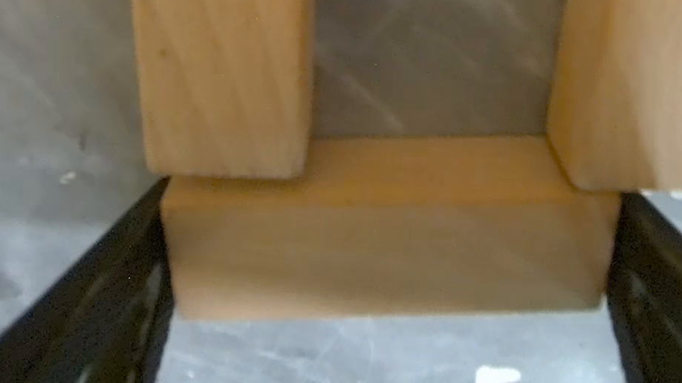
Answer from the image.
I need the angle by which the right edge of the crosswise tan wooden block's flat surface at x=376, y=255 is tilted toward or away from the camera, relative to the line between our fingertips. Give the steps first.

Normal (right, down, forward): [-0.04, 0.67, -0.74]
Line between the fingertips: [1.00, 0.01, -0.08]
Result: Away from the camera by 1 degree.

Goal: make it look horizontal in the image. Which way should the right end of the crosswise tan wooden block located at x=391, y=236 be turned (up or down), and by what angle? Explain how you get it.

Ends: right x=623, y=219; left x=154, y=254
Result: Turn it down by 4 degrees.

